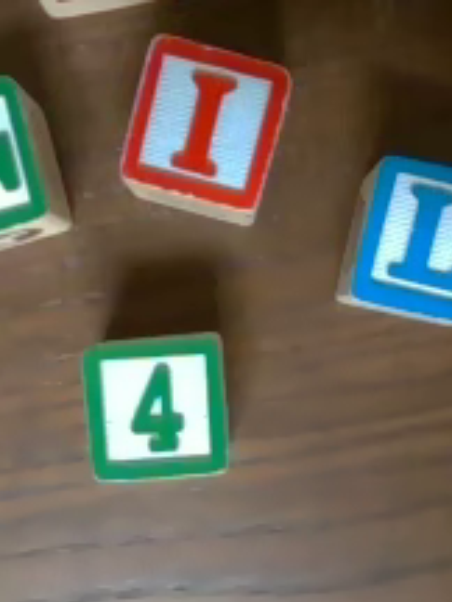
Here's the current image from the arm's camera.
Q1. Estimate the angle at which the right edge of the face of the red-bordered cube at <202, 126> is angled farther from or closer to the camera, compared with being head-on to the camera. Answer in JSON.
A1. {"direction": "closer", "degrees": 2}

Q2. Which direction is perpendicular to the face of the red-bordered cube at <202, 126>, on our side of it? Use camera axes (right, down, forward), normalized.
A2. (-0.02, -0.02, -1.00)

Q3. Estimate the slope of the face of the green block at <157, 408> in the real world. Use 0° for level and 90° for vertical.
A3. 0°

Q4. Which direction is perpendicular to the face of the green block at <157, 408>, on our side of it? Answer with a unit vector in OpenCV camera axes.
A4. (0.00, -0.01, -1.00)

